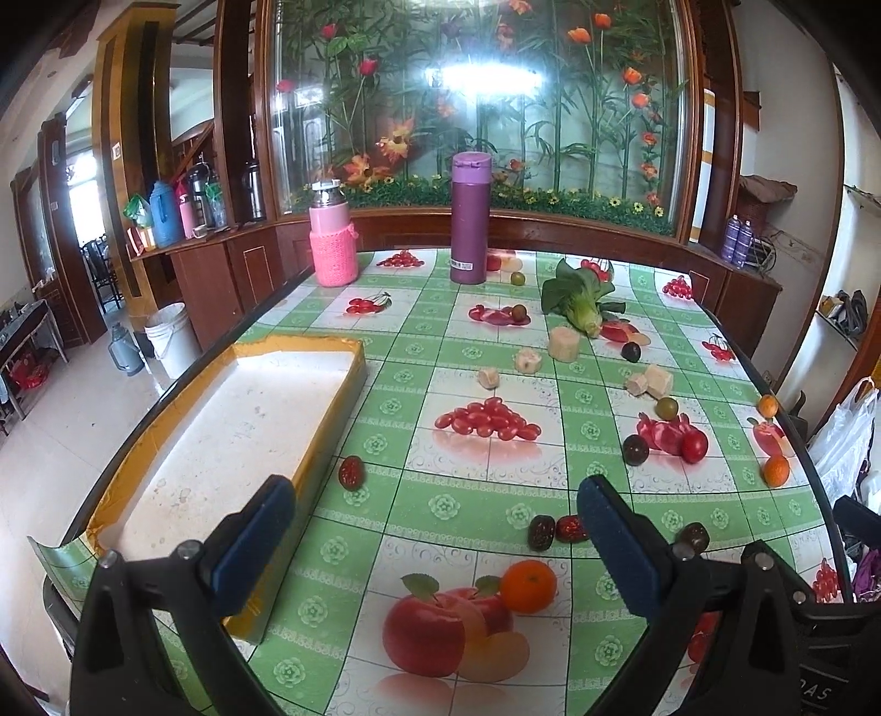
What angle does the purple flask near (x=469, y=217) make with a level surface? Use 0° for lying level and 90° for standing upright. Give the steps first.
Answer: Ends: upper (x=473, y=152); lower (x=465, y=283)
Axis, lower to upper (right, down, forward): [0.03, -0.81, -0.58]
Up: [0.01, -0.82, -0.58]
Result: 89 deg.
